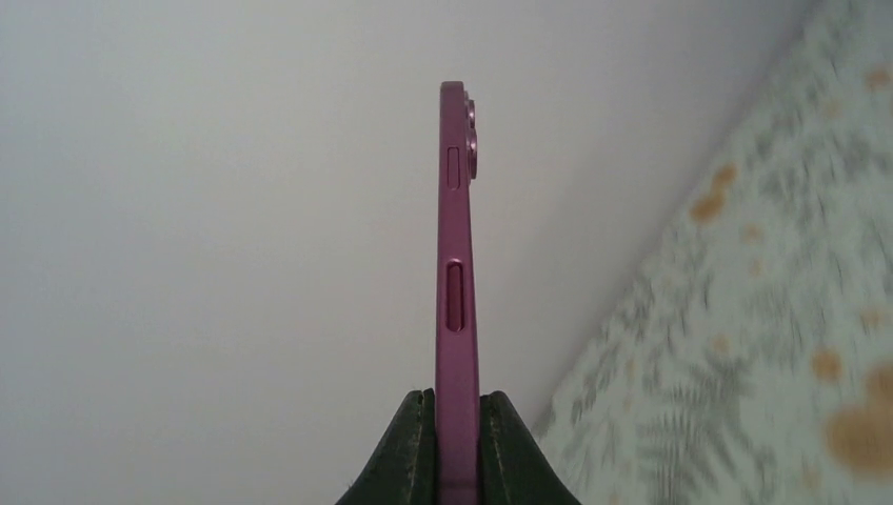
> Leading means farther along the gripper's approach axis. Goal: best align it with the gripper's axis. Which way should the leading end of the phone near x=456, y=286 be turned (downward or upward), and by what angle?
turn it 26 deg down
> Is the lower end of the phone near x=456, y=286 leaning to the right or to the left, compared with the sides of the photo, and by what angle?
0 deg
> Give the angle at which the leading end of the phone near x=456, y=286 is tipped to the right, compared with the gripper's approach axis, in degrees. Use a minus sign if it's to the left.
0
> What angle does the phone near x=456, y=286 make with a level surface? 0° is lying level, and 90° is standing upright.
9 deg
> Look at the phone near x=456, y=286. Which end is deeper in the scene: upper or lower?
upper
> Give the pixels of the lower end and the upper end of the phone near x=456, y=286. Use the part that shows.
x=457, y=504 and x=455, y=81
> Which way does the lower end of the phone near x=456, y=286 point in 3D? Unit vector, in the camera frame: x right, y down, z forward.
[-0.01, 0.78, -0.62]
